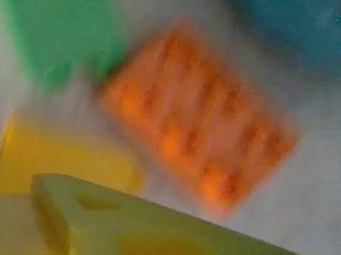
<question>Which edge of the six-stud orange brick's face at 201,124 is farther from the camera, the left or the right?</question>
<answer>Right.</answer>
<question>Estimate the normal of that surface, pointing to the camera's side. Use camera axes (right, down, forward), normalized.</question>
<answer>[0.34, 0.09, -0.94]</answer>
